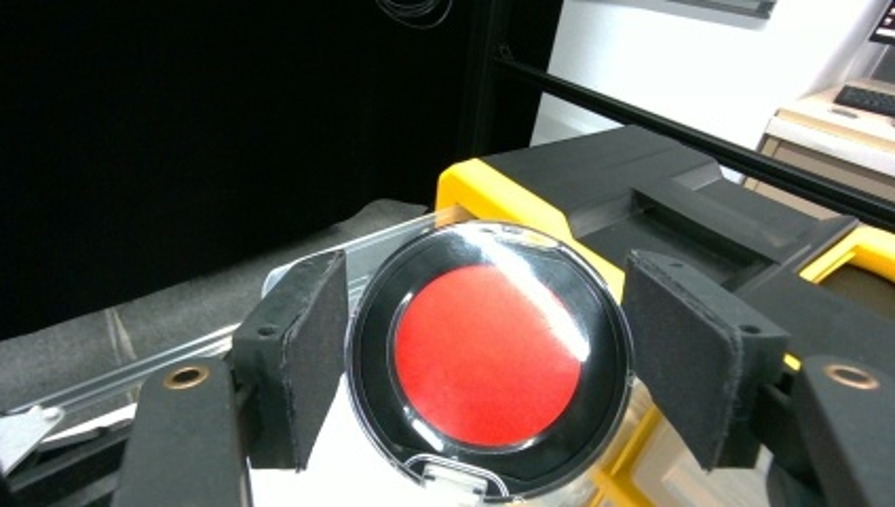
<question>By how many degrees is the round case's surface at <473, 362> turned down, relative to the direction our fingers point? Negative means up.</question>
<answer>-26</answer>
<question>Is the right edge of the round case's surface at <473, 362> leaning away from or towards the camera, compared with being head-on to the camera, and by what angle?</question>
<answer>0 degrees</answer>
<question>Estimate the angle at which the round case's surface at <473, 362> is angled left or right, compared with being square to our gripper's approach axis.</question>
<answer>left by 5 degrees</answer>
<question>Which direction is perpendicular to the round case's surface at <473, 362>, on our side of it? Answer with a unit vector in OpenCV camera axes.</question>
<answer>x=-0.06, y=-0.15, z=-0.99</answer>
